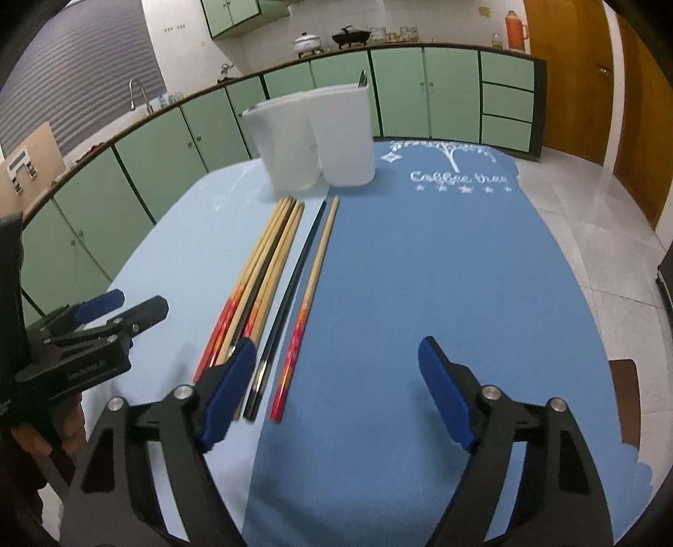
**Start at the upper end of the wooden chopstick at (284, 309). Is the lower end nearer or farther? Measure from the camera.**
Nearer.

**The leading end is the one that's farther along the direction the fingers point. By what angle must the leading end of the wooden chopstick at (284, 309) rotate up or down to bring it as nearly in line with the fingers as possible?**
Turn it 33 degrees down.

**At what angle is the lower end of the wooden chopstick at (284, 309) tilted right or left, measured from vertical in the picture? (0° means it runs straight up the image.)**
19 degrees left.

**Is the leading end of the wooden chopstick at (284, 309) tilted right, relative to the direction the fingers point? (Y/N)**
Y

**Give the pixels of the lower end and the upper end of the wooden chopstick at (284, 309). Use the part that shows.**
(248, 420) and (325, 200)

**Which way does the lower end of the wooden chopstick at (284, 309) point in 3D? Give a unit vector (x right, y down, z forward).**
(-0.17, 0.73, -0.66)

